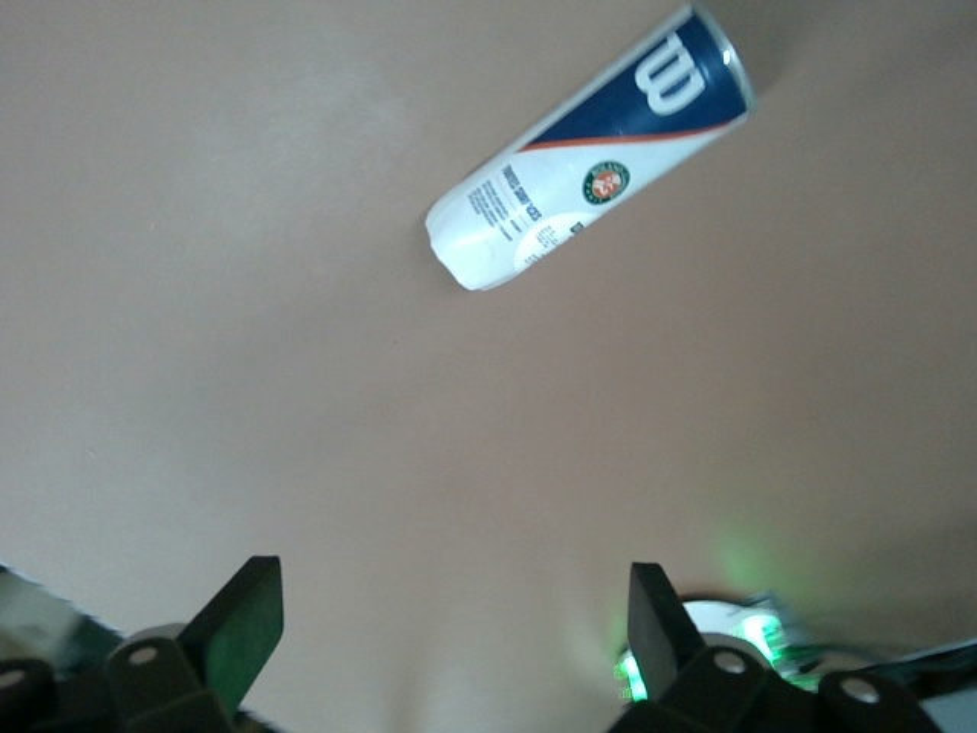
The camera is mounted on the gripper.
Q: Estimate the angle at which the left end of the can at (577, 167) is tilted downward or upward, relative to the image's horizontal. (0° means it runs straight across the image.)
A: down by 36 deg
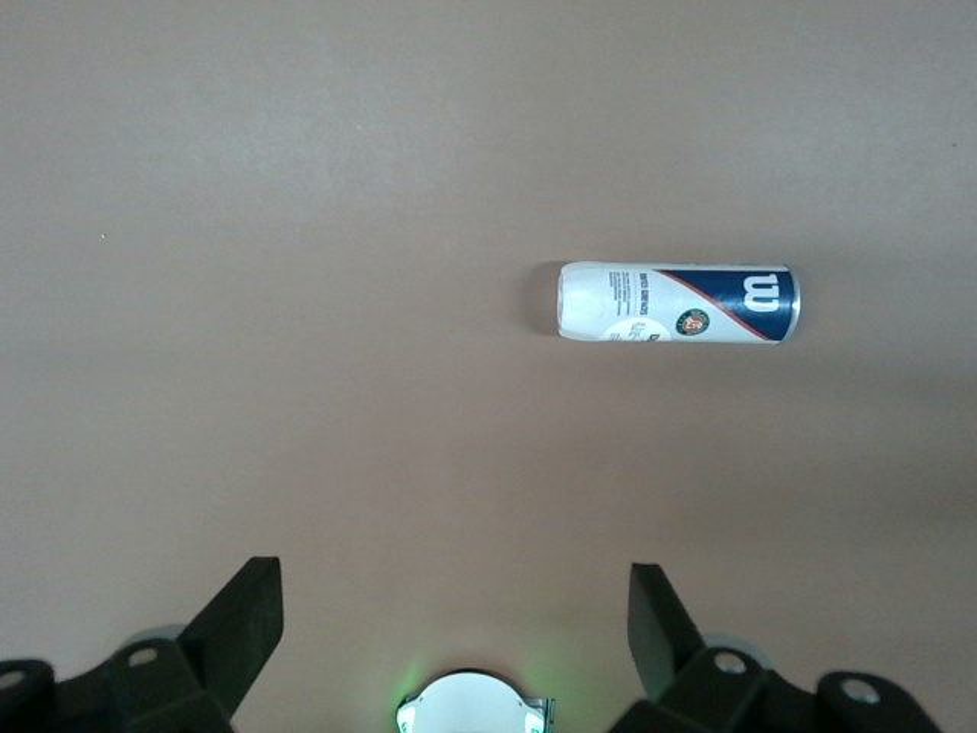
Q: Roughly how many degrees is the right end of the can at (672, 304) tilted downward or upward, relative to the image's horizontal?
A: down by 3 deg
